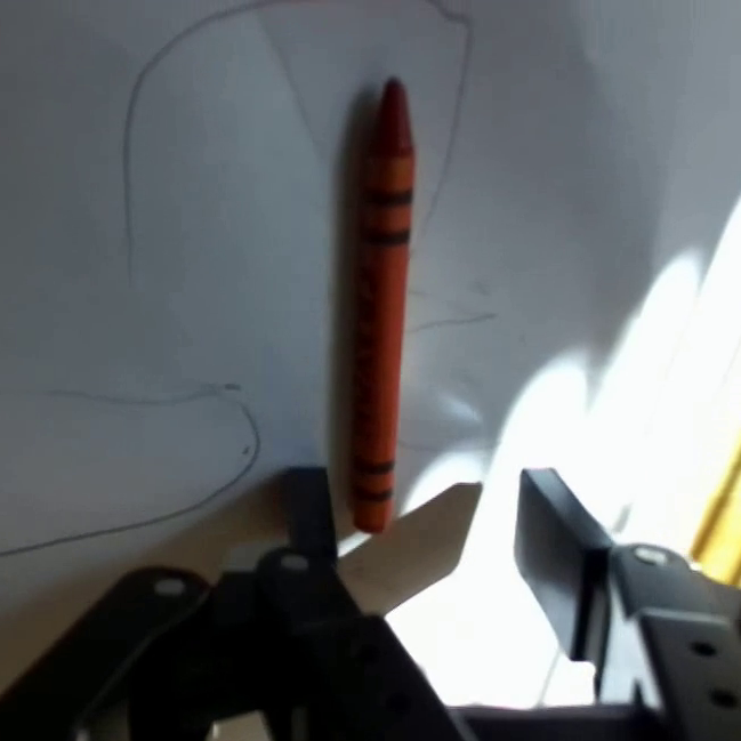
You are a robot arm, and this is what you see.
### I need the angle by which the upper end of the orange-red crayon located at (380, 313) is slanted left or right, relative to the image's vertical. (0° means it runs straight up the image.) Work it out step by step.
Ends: upper (393, 79); lower (368, 532)
Result: Right by 3 deg.

